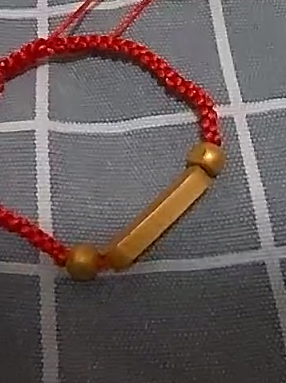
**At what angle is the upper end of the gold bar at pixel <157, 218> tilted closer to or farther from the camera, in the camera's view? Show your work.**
Ends: upper <204, 169>; lower <109, 265>
Axis, lower to upper (right, down, forward): (0.69, -0.70, 0.18)
Result: 9 deg farther

